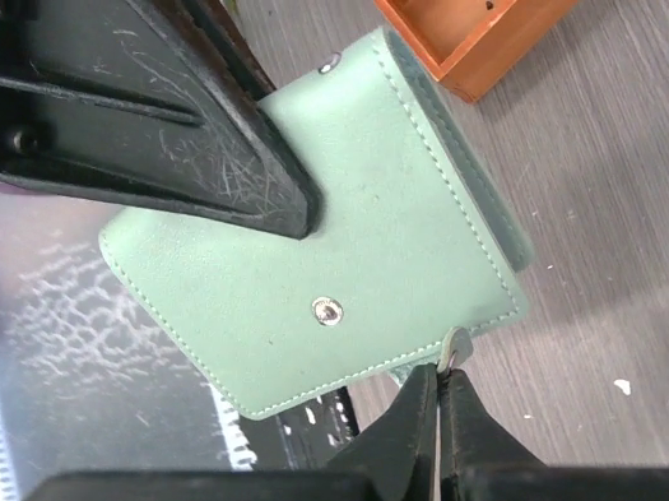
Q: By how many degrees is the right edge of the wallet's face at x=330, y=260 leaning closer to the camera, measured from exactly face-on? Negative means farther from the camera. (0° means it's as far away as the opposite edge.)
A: 23
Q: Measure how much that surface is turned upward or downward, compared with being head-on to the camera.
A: 22° downward
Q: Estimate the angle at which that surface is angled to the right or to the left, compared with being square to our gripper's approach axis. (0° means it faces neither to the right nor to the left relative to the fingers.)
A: 11° to the left
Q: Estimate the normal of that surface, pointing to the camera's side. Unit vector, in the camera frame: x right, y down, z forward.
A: [-0.36, 0.34, -0.87]
